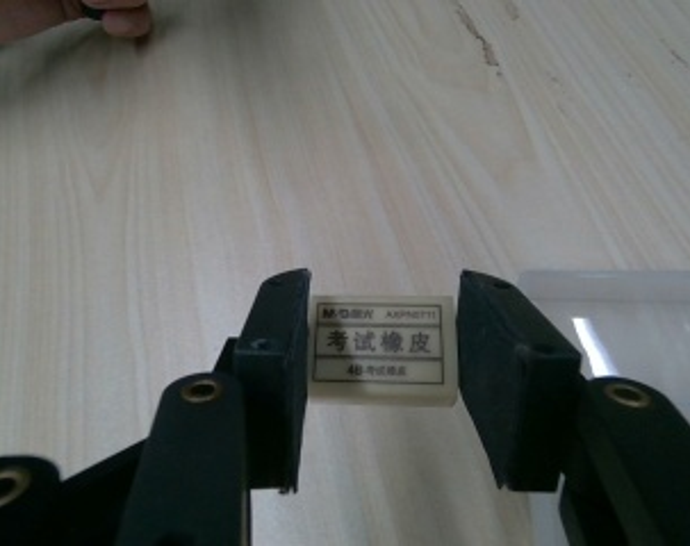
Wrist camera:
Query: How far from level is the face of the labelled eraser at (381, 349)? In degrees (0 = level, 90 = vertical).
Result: 6 degrees
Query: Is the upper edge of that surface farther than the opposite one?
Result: yes
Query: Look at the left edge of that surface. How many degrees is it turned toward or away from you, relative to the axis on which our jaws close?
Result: 3 degrees away
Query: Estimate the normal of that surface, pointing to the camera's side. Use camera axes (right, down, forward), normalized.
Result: (-0.02, -0.38, -0.92)
